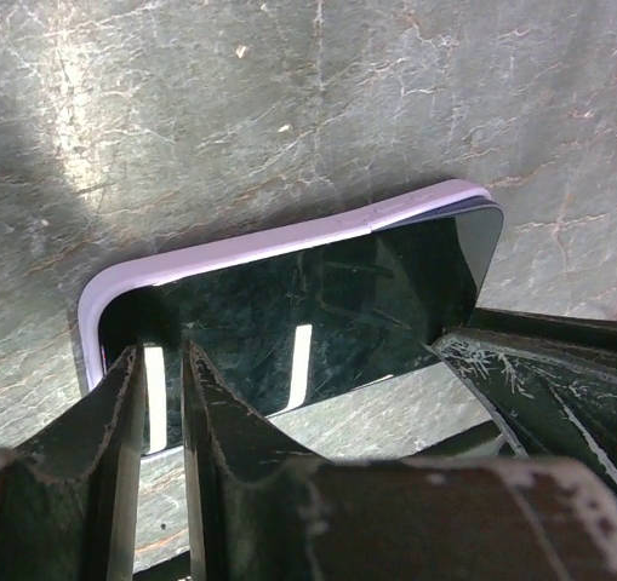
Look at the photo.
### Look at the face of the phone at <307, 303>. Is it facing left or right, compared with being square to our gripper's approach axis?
right

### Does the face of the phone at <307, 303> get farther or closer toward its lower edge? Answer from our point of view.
farther

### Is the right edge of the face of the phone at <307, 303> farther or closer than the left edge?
farther

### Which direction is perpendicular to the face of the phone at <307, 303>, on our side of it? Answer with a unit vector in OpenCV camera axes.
x=0.56, y=0.50, z=-0.66

